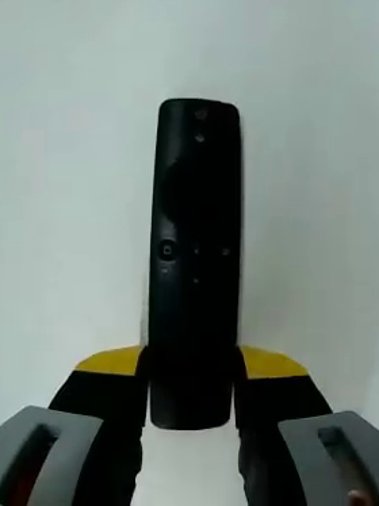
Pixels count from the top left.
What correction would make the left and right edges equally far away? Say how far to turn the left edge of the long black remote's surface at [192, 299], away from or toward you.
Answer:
Turn it away from me by 4°
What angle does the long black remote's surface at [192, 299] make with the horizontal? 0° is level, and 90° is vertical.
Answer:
2°
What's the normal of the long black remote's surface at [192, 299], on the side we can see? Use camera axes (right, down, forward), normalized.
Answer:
(0.05, 0.02, -1.00)
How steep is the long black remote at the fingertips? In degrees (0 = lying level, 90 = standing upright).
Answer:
1°
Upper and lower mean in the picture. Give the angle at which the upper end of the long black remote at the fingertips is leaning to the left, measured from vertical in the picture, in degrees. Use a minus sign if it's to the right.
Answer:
-3
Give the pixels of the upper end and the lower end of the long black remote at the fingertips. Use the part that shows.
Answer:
[203, 99] and [187, 429]
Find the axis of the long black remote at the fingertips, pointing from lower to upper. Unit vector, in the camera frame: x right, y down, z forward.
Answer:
(0.05, -1.00, -0.02)
